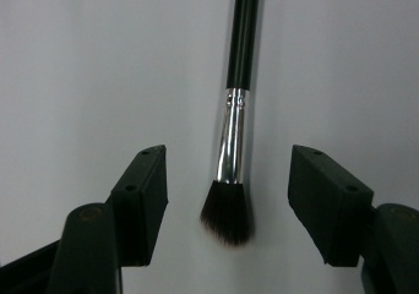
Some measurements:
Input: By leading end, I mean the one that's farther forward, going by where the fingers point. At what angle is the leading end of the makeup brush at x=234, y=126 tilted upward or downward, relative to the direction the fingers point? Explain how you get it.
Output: Ends: upper x=246, y=0; lower x=221, y=244
Axis, lower to upper (right, down, forward): (0.10, -0.99, -0.03)
Fingers: (-0.01, -0.30, 0.95)
Result: Upward by 74 degrees.
